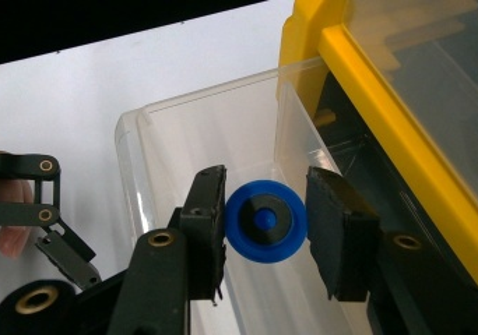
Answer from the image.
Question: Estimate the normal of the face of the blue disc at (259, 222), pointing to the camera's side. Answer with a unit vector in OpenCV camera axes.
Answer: [0.00, -0.36, -0.93]

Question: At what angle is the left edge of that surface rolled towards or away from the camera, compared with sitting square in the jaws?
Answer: 1° away from the camera

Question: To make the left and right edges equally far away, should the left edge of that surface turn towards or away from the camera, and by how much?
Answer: turn it 3° away from the camera

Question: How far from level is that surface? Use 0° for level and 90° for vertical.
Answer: 8°

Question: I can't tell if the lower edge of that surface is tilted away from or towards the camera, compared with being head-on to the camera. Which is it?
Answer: towards the camera

